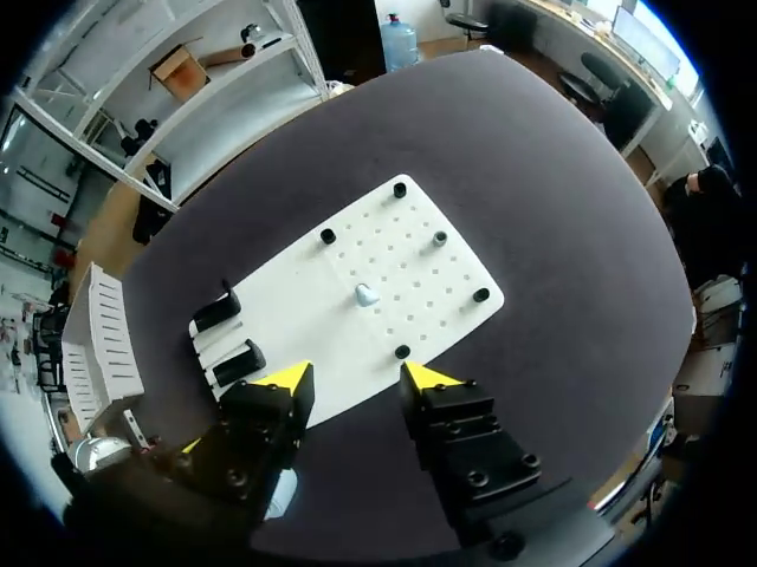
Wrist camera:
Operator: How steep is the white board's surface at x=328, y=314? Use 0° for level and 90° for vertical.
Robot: 0 deg.
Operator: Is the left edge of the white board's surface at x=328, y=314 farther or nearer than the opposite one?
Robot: Farther.
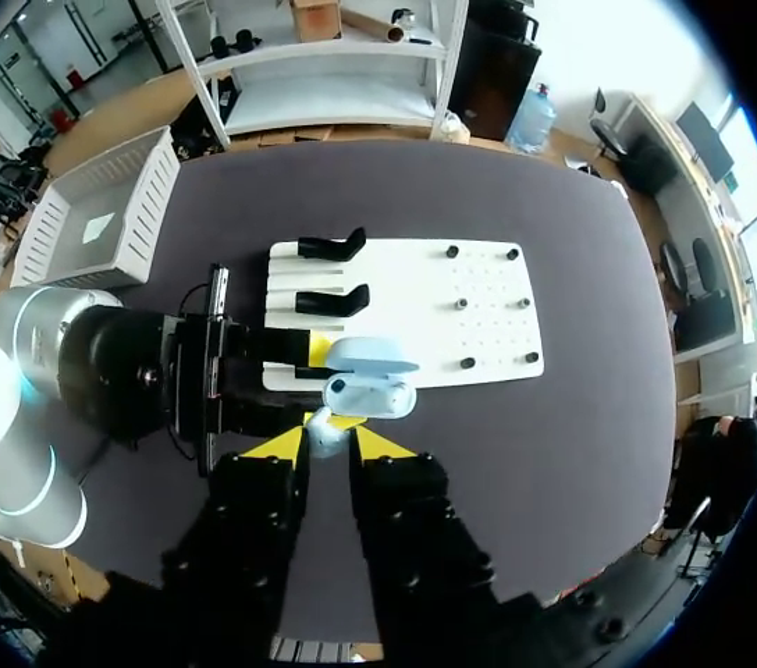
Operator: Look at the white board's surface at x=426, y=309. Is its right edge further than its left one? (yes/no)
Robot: Yes.
